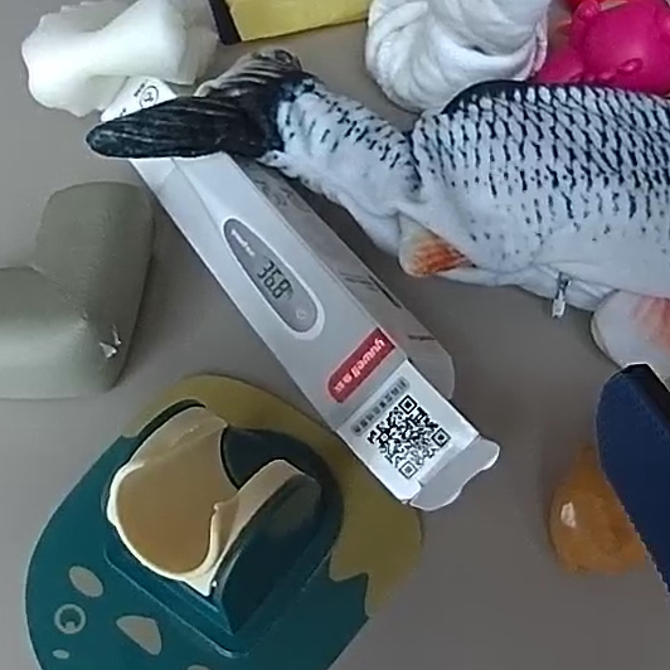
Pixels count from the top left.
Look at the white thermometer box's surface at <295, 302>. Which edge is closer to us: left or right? right
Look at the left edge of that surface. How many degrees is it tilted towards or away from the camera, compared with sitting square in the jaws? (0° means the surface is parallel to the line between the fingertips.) 33° away
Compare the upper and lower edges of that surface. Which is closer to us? lower
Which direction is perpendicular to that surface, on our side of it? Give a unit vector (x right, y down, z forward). (-0.48, -0.12, -0.87)
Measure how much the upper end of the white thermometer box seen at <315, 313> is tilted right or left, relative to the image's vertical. 40° left
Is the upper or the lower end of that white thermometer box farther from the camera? upper
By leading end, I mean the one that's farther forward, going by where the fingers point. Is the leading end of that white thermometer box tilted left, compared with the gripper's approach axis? yes
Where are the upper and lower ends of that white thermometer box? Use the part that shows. <168, 132> and <464, 490>
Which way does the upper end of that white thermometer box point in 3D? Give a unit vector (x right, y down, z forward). (-0.59, -0.71, 0.40)
